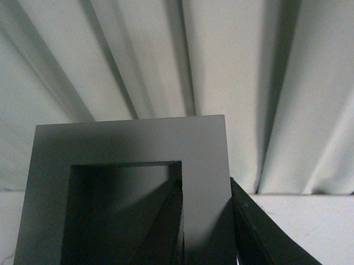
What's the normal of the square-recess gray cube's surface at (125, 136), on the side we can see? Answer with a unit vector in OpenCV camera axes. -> [-0.07, -0.29, -0.95]
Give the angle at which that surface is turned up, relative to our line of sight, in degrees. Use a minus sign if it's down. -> 17
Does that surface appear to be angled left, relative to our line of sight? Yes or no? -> yes
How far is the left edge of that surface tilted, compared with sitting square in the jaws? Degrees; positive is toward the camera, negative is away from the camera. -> -5
